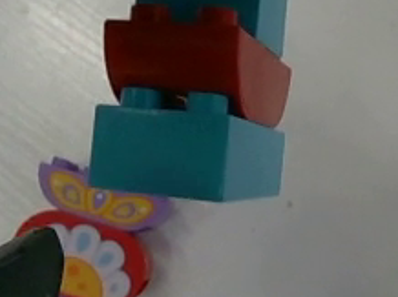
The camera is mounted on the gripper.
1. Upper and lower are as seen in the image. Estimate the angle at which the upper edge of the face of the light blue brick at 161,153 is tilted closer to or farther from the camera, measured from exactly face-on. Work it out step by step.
Normal (right, down, forward): [-0.32, 0.06, -0.95]
Result: closer by 4°
